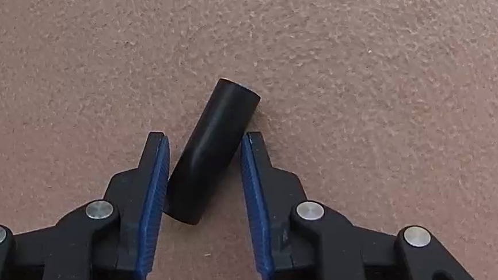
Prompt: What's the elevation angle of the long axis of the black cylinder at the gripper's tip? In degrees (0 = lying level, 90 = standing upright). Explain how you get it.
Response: Ends: upper (241, 85); lower (175, 218)
Axis, lower to upper (right, down, forward): x=0.43, y=-0.90, z=-0.02
Up: x=-0.09, y=-0.08, z=-0.99
Result: 3°

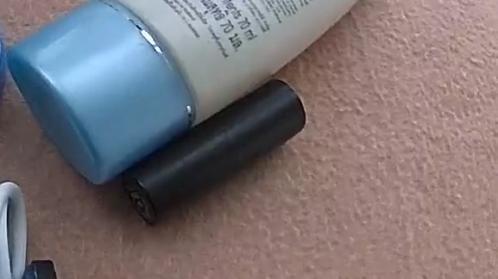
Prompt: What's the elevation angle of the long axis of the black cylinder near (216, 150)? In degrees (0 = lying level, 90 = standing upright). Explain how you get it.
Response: Ends: right (298, 96); left (132, 203)
Axis, left to right (right, down, forward): x=0.75, y=-0.48, z=0.47
Up: x=0.29, y=-0.41, z=-0.86
Result: 0°

